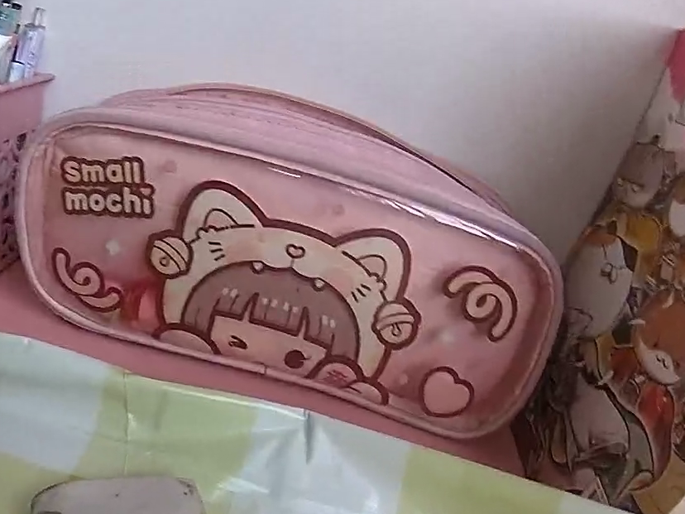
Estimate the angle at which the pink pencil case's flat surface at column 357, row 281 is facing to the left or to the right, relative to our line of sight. 7 deg right.
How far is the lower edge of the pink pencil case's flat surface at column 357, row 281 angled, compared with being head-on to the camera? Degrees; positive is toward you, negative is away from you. -21
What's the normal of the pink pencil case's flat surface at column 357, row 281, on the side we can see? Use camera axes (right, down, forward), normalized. (0.09, 0.32, -0.94)
